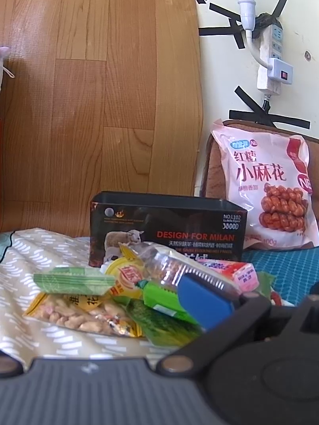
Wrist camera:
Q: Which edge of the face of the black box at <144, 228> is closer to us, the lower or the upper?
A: Upper.
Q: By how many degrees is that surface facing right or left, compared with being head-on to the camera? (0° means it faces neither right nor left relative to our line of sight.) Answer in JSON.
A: {"direction": "none", "degrees": 0}
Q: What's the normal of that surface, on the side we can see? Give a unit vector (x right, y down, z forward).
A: (0.06, 0.17, -0.98)
